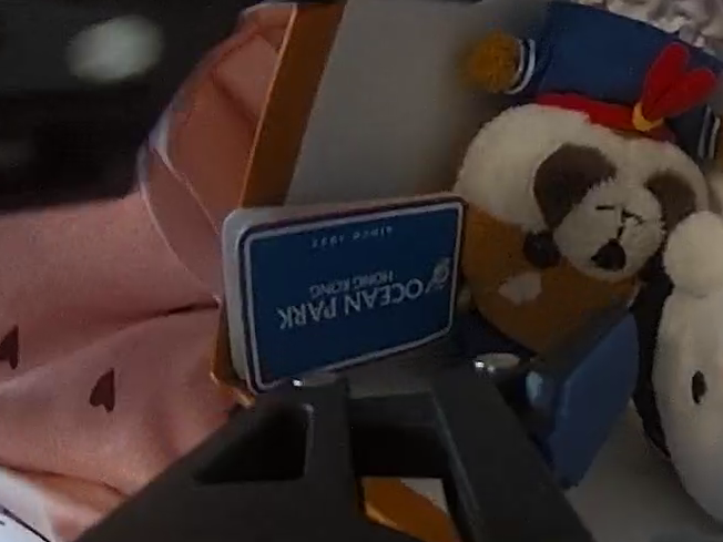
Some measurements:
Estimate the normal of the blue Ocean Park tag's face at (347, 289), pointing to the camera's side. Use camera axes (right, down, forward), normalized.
(0.48, 0.34, -0.81)
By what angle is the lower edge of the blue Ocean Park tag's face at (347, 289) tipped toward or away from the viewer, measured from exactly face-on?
24° away from the viewer
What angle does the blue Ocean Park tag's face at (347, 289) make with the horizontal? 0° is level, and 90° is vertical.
78°
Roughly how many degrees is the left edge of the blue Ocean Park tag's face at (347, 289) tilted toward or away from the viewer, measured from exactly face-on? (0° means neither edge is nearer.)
30° toward the viewer
